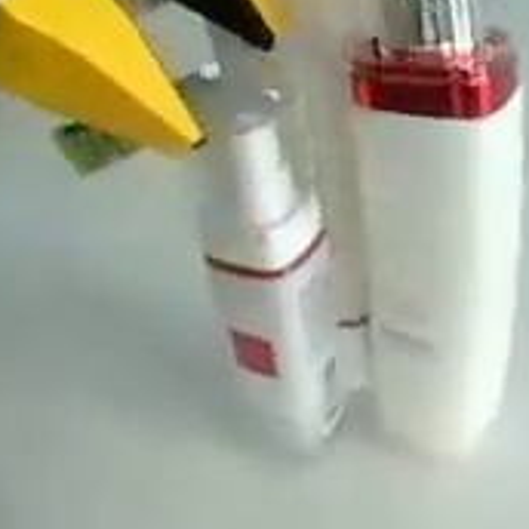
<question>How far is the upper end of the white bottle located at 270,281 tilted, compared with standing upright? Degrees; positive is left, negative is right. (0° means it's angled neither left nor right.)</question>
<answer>0</answer>
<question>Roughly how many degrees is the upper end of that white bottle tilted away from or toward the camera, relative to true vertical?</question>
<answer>5 deg away.</answer>
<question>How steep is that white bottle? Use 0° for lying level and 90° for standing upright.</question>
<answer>85 deg.</answer>
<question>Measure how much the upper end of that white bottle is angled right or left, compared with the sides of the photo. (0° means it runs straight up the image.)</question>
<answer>12 deg left.</answer>
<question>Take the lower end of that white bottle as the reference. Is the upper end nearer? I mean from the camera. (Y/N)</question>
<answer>Y</answer>
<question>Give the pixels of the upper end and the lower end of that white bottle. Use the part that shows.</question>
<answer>232,114 and 300,450</answer>
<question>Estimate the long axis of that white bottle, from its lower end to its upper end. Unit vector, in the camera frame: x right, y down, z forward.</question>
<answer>(-0.18, -0.85, -0.50)</answer>
